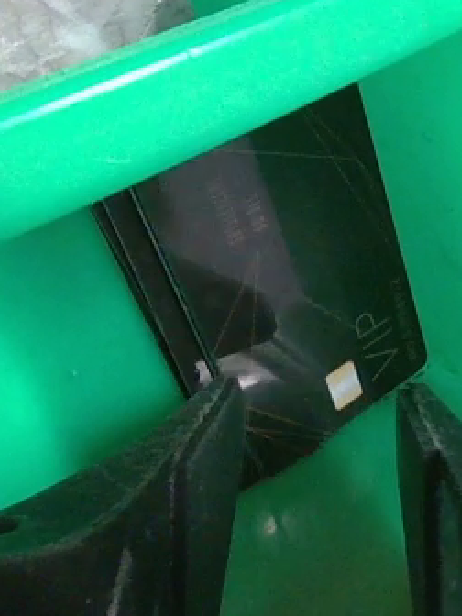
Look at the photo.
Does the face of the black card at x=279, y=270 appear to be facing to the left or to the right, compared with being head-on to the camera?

right

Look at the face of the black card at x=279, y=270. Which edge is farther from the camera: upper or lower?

lower

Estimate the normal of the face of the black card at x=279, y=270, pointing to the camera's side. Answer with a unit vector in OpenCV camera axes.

(0.41, 0.28, -0.87)

